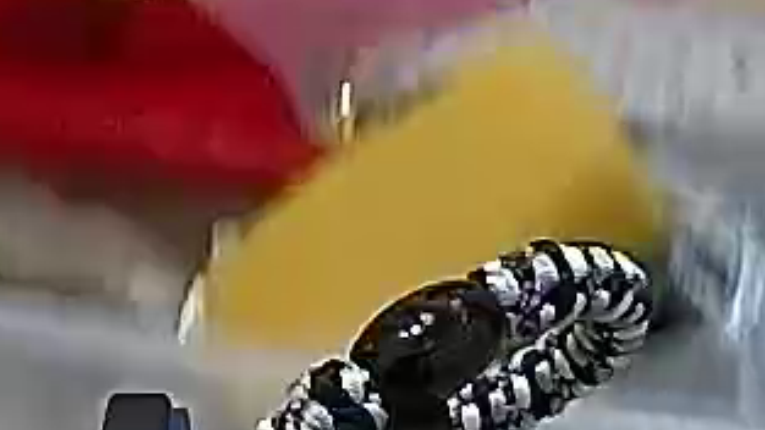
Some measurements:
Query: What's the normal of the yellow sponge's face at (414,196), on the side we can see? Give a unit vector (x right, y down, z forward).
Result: x=-0.42, y=-0.30, z=-0.86
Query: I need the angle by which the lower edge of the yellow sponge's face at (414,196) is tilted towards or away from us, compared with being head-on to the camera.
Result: 20° towards us.
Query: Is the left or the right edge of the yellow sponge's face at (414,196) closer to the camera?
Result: The right edge.
